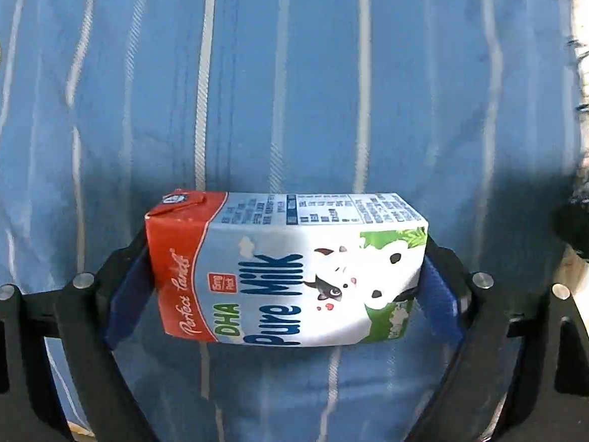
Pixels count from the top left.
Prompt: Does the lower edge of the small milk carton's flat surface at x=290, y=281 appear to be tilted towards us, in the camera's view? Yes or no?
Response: No.

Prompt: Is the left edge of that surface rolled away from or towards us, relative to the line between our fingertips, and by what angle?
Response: 1° away from us.

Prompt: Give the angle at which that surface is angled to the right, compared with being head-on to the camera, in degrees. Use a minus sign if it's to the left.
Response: 2

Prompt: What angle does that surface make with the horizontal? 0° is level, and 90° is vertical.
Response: 2°.

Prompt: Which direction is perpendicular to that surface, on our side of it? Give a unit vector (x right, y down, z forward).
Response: x=0.04, y=0.36, z=-0.93

